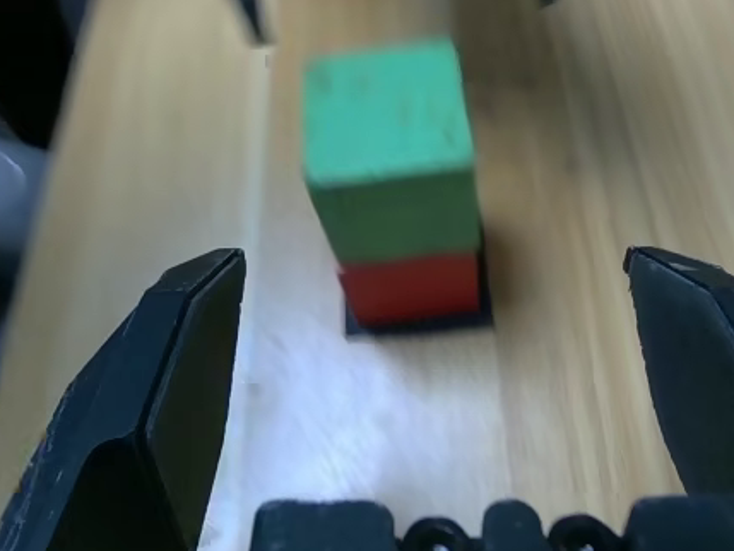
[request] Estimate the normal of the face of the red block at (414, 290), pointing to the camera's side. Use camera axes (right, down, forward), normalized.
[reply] [0.06, 0.84, -0.54]
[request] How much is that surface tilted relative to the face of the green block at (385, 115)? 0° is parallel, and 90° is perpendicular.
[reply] 86 degrees
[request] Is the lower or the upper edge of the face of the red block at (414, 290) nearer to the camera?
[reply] upper
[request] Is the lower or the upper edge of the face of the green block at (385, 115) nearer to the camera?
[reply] lower
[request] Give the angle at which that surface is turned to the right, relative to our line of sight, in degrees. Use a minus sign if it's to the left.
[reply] -9
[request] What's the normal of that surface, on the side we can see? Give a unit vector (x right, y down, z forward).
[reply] [-0.13, -0.47, -0.87]
